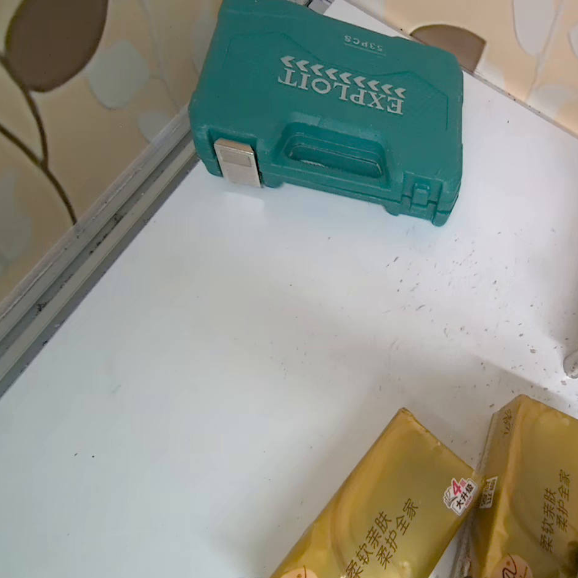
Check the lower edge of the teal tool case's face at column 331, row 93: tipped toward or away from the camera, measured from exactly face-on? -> Toward the camera.
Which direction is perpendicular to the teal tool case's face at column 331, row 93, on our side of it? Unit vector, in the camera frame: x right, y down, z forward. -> (-0.08, -0.48, -0.87)
